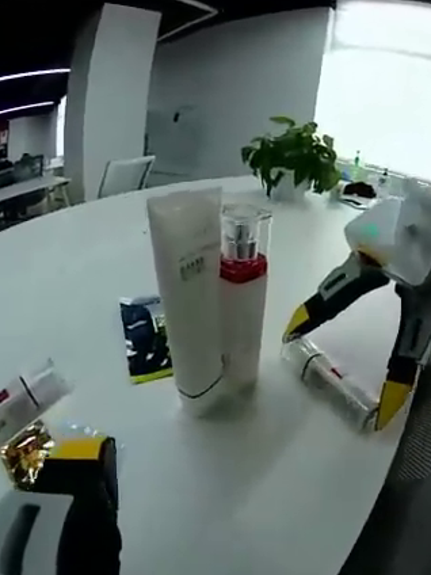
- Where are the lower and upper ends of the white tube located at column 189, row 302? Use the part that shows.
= column 205, row 412 and column 183, row 190
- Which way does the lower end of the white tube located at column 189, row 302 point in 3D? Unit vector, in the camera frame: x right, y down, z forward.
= (0.04, 0.89, 0.46)
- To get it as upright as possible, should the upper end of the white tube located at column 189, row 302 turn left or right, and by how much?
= Turn it 2° right.
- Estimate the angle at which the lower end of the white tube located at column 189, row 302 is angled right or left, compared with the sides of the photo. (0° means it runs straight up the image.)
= 6° right.
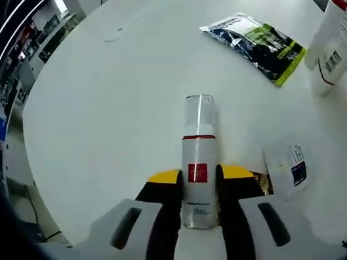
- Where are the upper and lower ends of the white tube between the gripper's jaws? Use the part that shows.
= column 199, row 95 and column 198, row 228
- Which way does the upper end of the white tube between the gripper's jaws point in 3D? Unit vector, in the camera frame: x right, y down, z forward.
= (0.07, -0.96, 0.25)
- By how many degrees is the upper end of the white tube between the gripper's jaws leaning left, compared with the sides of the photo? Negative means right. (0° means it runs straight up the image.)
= -1
